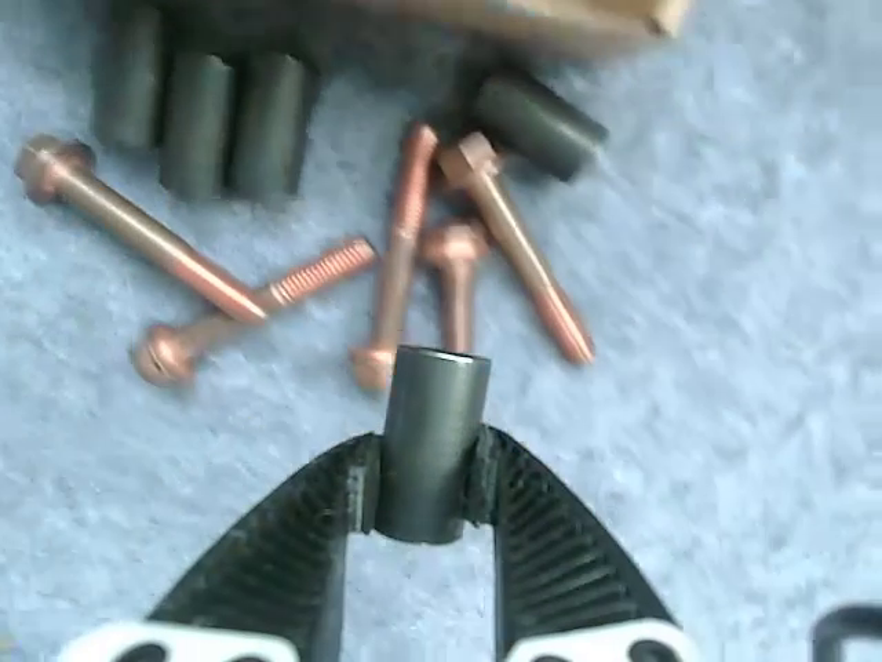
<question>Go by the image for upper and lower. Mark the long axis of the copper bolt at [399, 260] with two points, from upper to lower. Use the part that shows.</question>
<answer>[426, 125] and [373, 390]</answer>
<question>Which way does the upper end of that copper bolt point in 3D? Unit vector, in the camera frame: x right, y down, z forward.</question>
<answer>x=0.21, y=-0.95, z=-0.24</answer>
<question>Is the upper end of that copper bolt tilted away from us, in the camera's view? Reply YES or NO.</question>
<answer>NO</answer>
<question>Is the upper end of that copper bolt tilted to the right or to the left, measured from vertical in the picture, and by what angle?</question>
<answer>to the right by 11°</answer>
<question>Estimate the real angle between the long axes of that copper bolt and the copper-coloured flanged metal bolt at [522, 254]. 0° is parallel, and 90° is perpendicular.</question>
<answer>46°</answer>
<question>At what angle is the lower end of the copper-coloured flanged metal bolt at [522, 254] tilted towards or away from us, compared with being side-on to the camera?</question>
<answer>away from us by 21°</answer>
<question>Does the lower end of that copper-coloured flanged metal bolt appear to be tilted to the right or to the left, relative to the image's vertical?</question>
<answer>to the right</answer>
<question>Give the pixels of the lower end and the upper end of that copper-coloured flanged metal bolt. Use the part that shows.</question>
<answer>[587, 363] and [455, 142]</answer>
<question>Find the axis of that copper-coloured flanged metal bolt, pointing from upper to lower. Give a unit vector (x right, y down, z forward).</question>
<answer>x=0.53, y=0.76, z=0.38</answer>
